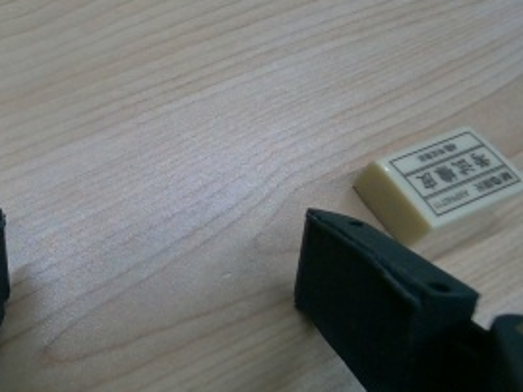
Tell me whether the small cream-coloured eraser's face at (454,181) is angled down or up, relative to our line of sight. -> Up
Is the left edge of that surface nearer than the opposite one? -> Yes
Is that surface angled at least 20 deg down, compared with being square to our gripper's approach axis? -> No
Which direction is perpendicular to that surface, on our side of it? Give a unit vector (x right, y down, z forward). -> [0.30, -0.48, -0.82]
